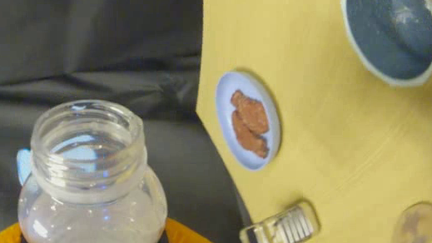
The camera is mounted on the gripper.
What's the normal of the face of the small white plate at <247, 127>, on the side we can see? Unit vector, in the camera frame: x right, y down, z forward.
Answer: x=-0.92, y=0.16, z=-0.36
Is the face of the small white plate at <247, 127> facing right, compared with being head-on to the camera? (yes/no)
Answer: No.
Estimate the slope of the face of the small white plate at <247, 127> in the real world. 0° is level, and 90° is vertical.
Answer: 5 degrees.
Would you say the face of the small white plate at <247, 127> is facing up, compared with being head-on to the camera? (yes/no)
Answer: No.
